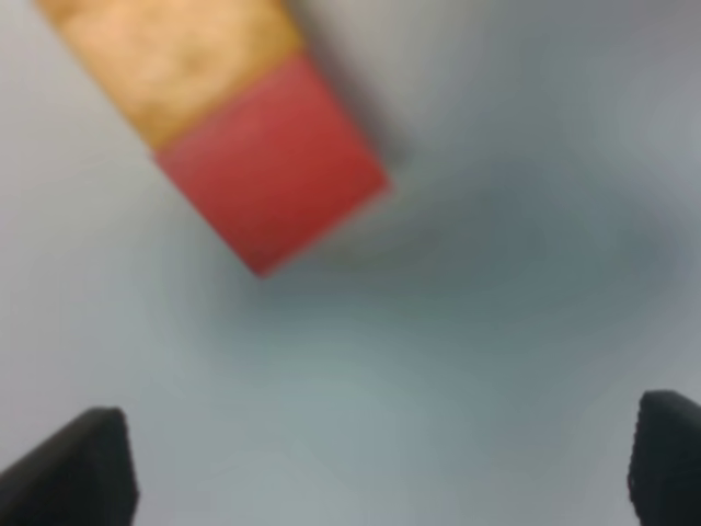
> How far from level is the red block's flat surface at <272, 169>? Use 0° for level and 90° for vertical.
3 degrees
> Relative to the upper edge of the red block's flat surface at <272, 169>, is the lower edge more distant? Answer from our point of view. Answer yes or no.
yes
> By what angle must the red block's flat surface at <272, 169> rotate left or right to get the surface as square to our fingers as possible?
turn it left by 3 degrees
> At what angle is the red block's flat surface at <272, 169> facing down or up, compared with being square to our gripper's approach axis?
0 degrees
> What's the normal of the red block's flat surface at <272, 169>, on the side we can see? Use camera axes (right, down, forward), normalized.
[0.08, 0.39, -0.92]
